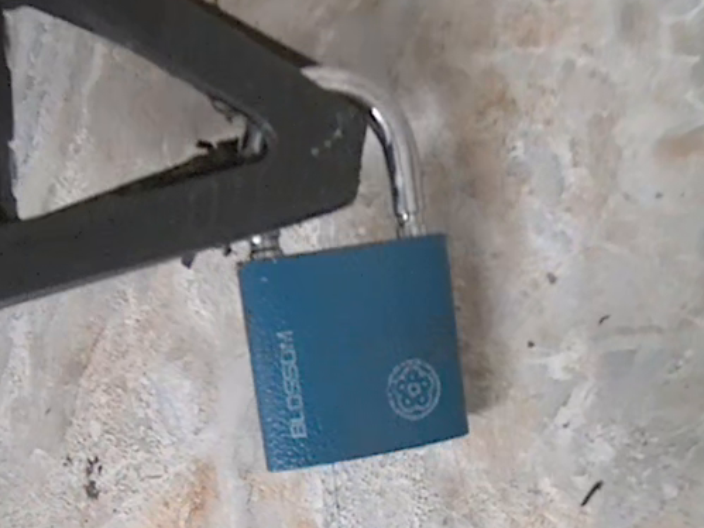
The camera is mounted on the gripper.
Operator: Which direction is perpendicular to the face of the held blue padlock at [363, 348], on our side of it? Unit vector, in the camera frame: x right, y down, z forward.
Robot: x=0.21, y=-0.11, z=-0.97
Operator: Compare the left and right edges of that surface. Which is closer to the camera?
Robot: Left.
